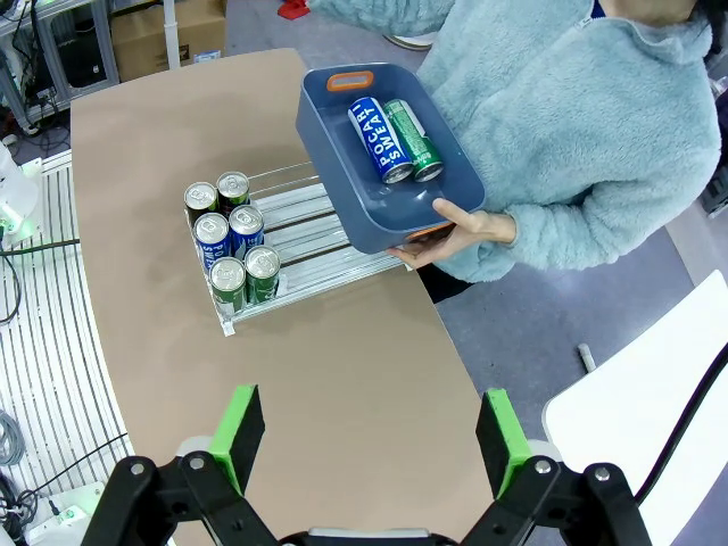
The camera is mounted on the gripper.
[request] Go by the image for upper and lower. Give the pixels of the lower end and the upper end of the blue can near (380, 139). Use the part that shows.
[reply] (400, 180) and (359, 99)
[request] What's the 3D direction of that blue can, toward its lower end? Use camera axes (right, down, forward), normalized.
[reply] [0.39, 0.90, -0.18]
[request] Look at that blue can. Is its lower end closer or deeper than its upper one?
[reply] Closer
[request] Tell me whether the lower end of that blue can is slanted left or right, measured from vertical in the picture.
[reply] Right
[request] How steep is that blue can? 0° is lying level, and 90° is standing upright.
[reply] 5°
